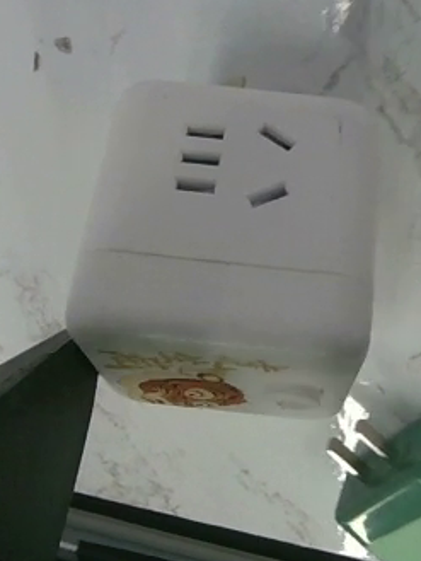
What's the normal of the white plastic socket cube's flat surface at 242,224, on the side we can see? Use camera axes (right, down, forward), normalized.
[-0.07, -0.42, -0.90]
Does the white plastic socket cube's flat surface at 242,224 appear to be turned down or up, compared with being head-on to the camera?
Up.
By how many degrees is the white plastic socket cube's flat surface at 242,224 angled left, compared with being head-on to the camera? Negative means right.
2
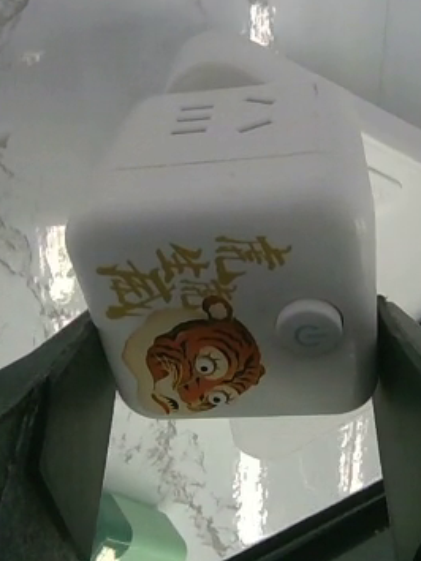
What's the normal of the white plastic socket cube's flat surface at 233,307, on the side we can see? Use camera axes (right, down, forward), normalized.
[-0.06, 0.57, -0.82]
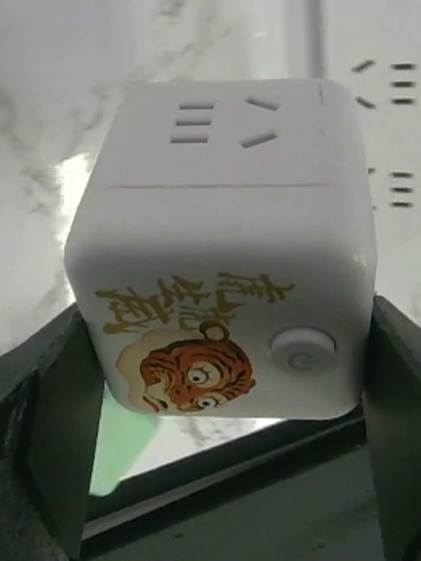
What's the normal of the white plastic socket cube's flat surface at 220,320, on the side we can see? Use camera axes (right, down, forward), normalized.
[-0.08, 0.69, -0.72]
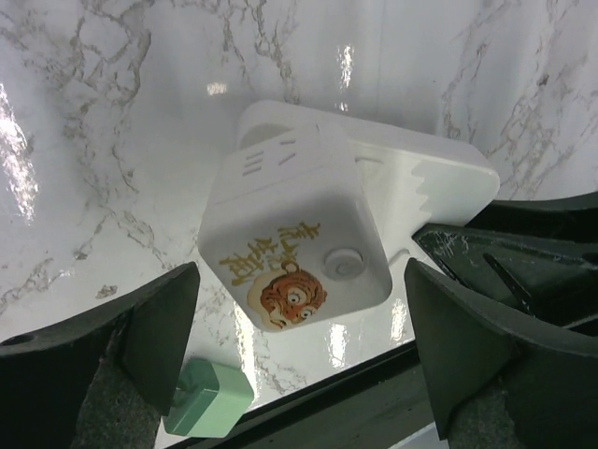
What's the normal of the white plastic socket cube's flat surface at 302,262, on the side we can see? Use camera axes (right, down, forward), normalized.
[0.11, 0.50, -0.86]
